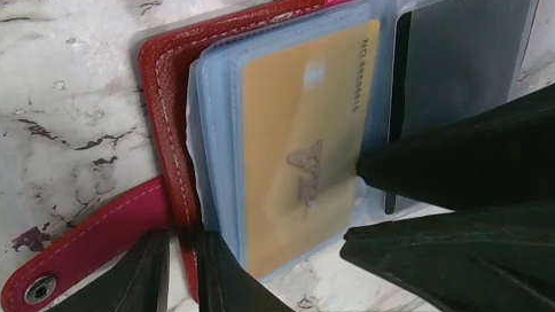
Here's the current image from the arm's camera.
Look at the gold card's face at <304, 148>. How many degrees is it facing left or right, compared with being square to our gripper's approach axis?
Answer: right by 32°
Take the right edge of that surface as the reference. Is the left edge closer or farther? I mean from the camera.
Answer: closer
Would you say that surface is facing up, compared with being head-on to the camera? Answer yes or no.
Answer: no
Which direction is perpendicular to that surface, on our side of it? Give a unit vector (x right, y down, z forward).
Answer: (0.63, 0.42, -0.66)
